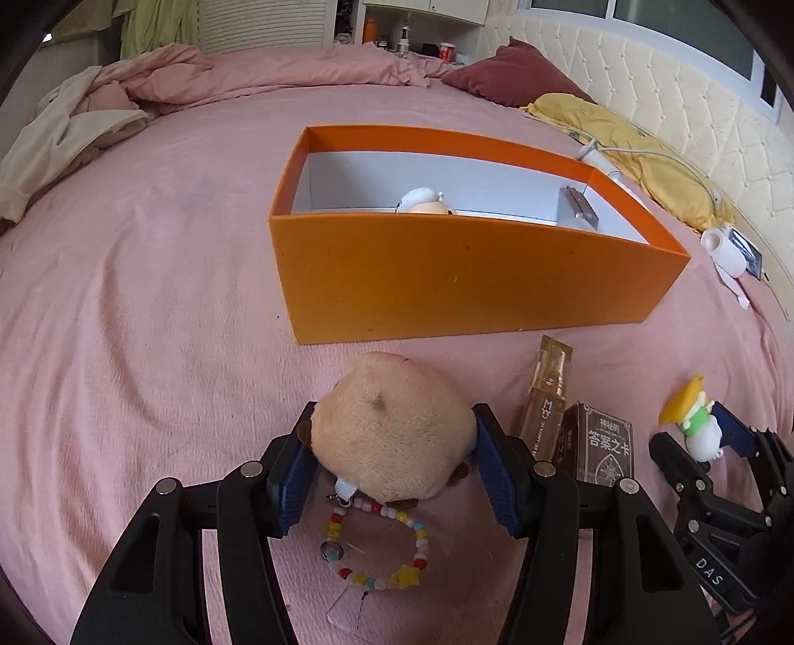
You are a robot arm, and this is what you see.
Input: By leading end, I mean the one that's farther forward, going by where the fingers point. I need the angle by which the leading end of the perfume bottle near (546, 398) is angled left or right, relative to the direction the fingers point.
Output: right by 30°
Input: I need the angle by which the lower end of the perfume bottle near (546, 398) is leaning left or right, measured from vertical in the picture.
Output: left by 10°
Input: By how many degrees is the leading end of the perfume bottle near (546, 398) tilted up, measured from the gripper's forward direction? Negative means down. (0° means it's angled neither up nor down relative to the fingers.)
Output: 31
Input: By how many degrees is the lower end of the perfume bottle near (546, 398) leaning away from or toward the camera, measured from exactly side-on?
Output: toward the camera by 39°
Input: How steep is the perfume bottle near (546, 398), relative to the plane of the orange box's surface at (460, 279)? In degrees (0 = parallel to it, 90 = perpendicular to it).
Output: 55°
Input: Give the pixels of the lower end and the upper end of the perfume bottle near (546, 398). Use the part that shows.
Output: (533, 459) and (555, 336)
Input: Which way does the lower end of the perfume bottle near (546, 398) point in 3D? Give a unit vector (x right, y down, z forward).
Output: [-0.44, 0.62, -0.65]
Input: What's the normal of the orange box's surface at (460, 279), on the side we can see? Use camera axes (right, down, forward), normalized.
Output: [0.14, 0.77, -0.62]
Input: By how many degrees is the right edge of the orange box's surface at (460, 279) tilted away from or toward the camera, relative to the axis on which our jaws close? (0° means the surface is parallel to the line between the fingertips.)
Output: away from the camera by 8°
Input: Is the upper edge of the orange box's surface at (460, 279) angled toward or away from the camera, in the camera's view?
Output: toward the camera
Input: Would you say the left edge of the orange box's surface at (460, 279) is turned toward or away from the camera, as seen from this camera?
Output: toward the camera
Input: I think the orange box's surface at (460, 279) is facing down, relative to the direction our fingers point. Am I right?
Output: yes
